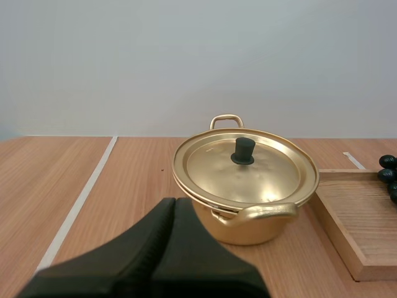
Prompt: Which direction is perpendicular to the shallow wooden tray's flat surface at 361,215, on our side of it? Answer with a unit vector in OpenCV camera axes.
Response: (0.02, -0.86, -0.50)

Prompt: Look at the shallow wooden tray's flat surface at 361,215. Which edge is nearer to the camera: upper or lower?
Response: lower

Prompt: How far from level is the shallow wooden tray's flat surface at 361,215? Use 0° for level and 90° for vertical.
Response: 0°

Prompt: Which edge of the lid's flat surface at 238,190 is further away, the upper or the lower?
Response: upper

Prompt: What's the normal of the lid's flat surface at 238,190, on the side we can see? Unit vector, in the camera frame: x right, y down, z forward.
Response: (0.05, -0.85, -0.52)

